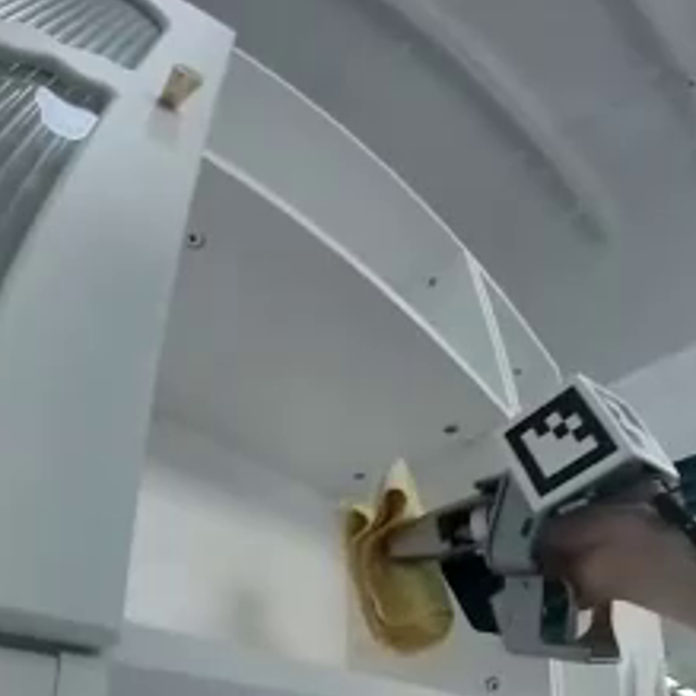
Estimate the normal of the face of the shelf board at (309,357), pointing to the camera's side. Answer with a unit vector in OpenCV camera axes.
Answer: (0.07, 0.66, -0.75)
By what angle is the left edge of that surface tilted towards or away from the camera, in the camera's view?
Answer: Towards the camera by 2 degrees.
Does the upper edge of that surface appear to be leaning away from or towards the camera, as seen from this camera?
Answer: Towards the camera.
